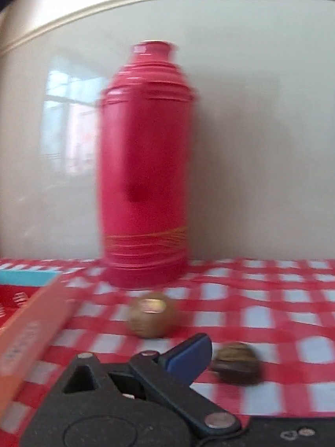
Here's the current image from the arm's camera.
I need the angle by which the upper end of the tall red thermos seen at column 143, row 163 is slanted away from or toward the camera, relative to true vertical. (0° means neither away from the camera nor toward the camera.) 0 degrees.
